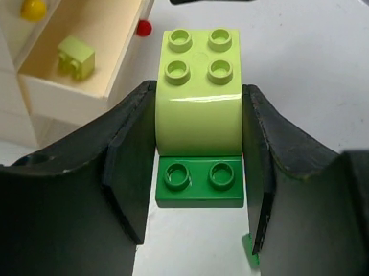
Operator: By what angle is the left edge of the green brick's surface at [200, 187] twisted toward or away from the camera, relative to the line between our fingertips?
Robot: away from the camera by 2°
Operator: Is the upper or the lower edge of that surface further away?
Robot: the upper edge
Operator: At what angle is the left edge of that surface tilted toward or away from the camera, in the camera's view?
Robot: away from the camera by 4°
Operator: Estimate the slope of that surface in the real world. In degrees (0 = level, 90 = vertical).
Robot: 17°
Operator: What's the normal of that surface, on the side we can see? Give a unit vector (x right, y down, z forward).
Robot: x=-0.11, y=-0.34, z=-0.94
